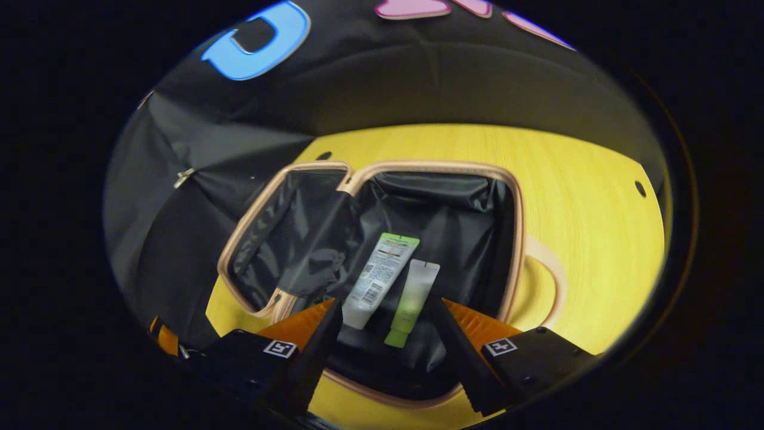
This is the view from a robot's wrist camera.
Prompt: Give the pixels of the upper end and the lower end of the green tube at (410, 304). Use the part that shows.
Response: (425, 261) and (393, 346)

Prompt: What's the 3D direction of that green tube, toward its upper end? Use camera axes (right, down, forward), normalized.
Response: x=0.33, y=-0.80, z=0.50

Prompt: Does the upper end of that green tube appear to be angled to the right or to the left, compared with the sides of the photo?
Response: Right

